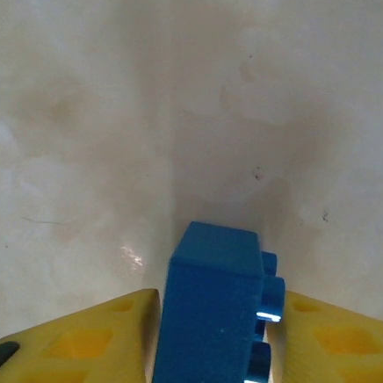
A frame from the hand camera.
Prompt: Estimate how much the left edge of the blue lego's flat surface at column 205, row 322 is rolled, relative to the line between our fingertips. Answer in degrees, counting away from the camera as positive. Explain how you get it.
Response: Normal (right, down, forward): [-0.17, 0.12, -0.98]
Line between the fingertips: [1.00, 0.00, -0.06]
Result: 7

